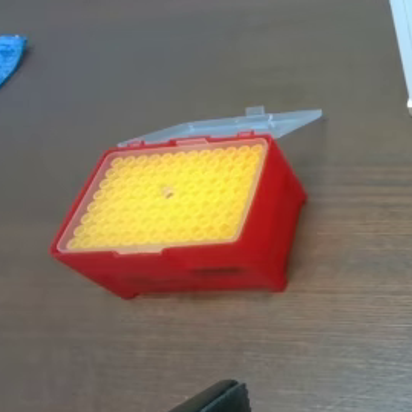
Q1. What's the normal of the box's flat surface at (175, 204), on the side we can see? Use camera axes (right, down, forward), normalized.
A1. (-0.48, -0.60, -0.64)

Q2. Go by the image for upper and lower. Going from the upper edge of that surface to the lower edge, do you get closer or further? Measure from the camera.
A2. closer

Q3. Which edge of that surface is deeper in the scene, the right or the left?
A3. the left edge

